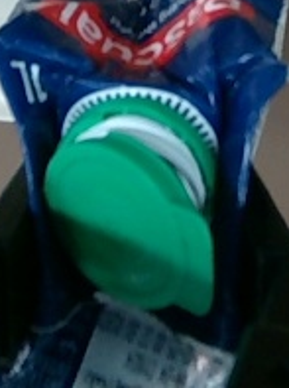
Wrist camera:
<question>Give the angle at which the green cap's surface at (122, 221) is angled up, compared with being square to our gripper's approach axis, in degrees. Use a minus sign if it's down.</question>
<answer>-7</answer>
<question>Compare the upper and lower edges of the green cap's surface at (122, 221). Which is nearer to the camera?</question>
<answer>the upper edge</answer>
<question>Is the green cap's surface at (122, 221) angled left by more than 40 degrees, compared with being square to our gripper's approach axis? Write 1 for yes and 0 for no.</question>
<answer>0</answer>
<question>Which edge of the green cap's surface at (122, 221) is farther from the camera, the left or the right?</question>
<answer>the left edge</answer>
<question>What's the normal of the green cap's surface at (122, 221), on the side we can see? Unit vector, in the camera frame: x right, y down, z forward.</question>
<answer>[-0.49, 0.50, -0.71]</answer>
